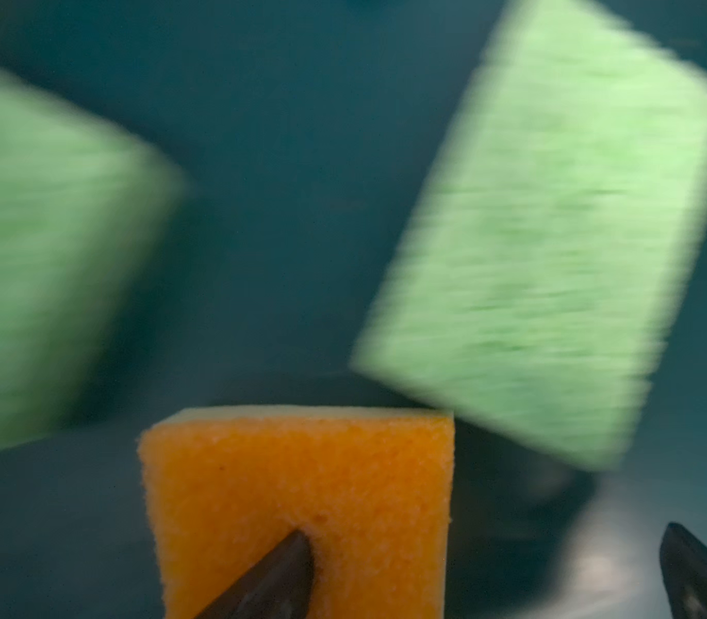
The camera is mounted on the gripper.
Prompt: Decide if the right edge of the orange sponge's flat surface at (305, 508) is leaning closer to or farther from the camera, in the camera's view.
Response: closer

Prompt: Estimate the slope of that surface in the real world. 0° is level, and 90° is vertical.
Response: 9 degrees

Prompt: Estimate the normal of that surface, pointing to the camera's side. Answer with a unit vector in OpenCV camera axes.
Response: x=-0.26, y=0.02, z=-0.97

